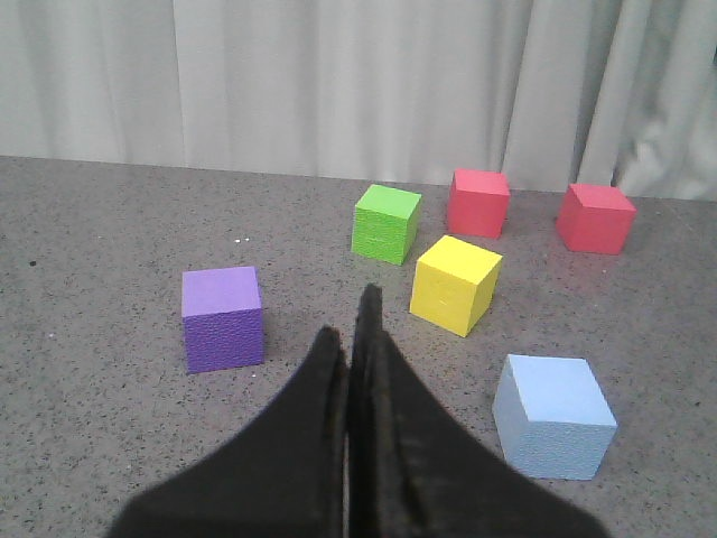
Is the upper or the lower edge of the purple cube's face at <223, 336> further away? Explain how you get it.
Normal (right, down, forward): x=0.25, y=0.56, z=-0.79
Result: the lower edge
